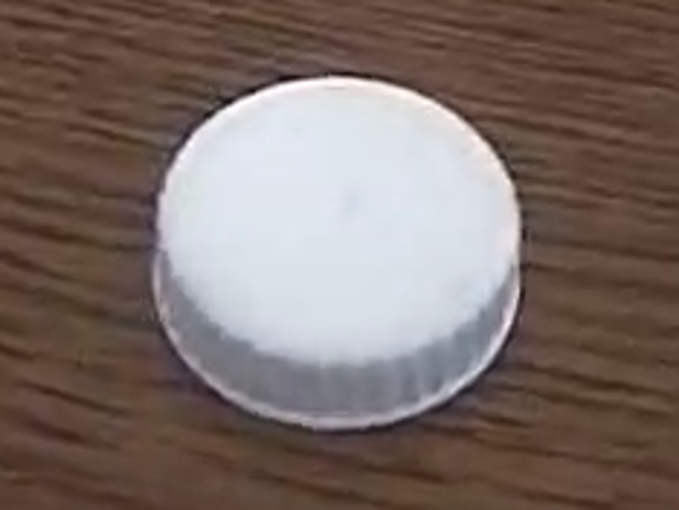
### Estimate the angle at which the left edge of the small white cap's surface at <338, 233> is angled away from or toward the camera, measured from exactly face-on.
Toward by 4°

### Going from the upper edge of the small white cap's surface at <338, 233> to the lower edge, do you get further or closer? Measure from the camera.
Closer

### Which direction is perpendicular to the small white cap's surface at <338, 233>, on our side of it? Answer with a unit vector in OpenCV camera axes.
[0.05, -0.53, -0.84]

